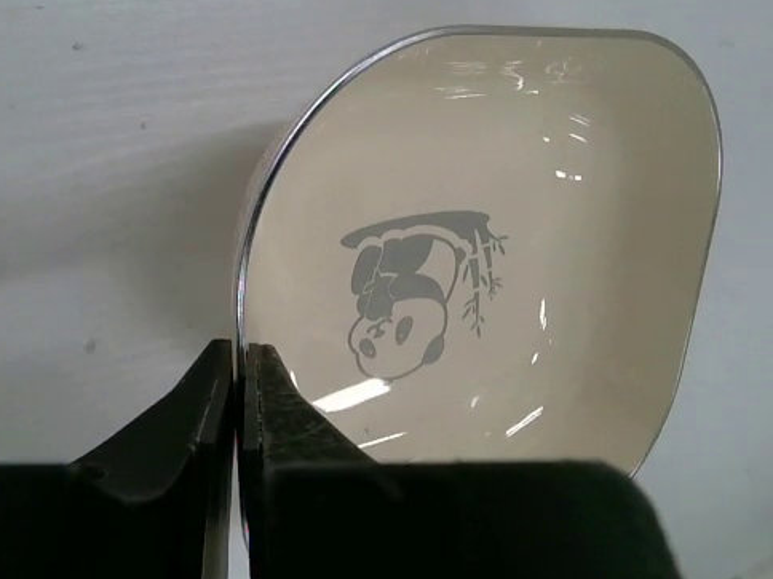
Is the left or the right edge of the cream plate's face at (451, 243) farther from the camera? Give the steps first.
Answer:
Normal (right, down, forward): x=0.49, y=0.32, z=-0.81
Result: the right edge
